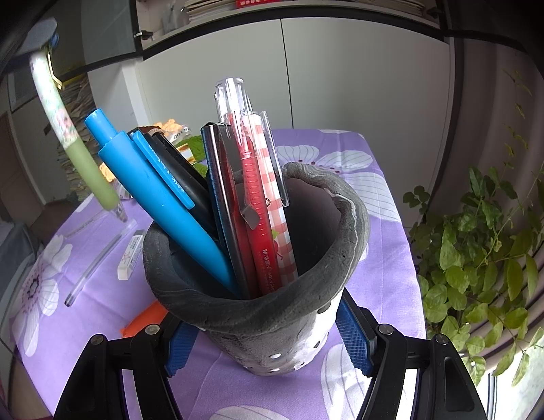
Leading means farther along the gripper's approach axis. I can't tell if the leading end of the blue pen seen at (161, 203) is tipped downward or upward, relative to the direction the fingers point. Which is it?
down
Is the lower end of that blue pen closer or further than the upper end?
further
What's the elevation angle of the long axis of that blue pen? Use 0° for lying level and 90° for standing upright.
73°
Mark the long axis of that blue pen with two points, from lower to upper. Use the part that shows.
(243, 287) and (92, 113)
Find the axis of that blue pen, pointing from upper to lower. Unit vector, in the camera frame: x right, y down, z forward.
x=0.40, y=0.71, z=0.58
